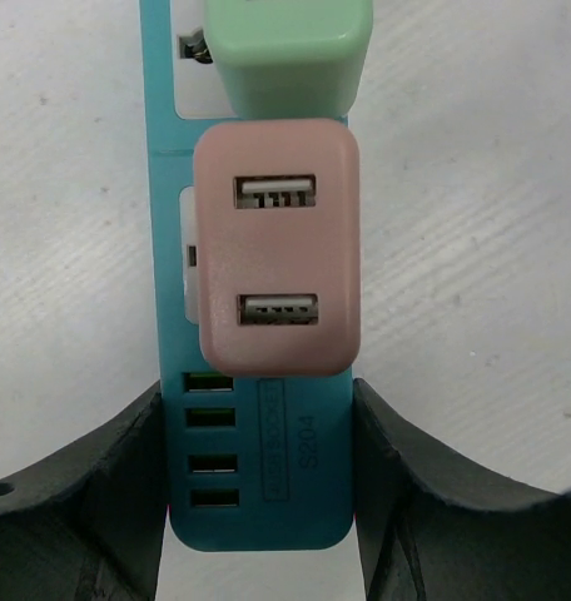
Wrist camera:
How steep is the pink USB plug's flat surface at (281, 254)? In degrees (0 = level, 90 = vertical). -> 5 degrees
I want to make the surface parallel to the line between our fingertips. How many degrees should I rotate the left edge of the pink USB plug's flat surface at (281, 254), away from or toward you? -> Turn it toward me by 2 degrees
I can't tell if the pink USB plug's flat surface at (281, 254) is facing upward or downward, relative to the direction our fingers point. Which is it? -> Up
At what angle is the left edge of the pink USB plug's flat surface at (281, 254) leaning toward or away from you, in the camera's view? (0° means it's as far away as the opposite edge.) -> Away by 2 degrees
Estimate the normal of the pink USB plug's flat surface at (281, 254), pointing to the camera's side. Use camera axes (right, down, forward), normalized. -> x=-0.03, y=0.10, z=-0.99
